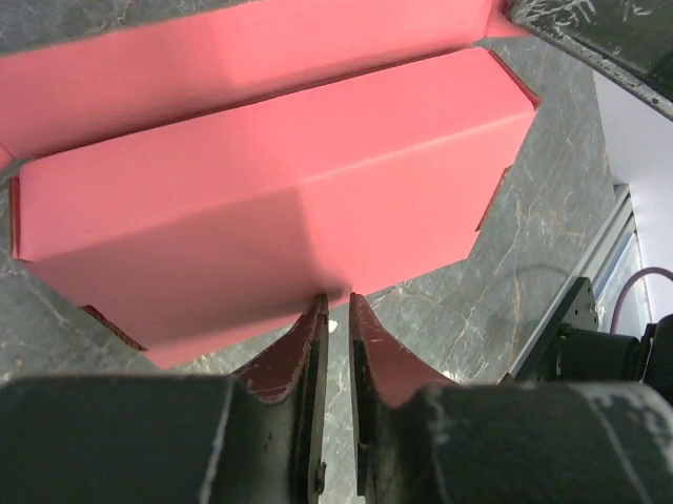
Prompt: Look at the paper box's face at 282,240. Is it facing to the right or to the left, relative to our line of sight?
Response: Right

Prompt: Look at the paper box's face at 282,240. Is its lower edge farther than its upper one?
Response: Yes

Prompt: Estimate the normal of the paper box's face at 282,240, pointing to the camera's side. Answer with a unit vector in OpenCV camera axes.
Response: x=0.36, y=0.79, z=-0.50

